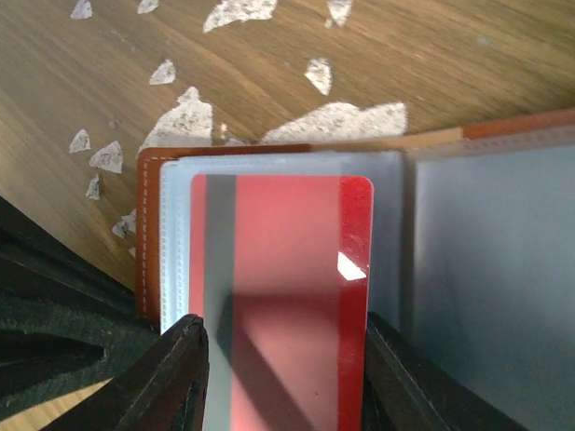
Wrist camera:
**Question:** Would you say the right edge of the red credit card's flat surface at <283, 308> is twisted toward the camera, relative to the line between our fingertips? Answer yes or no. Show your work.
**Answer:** Normal (right, down, forward): (-0.41, 0.03, -0.91)
Line between the fingertips: (1.00, -0.01, 0.02)
Result: Yes.

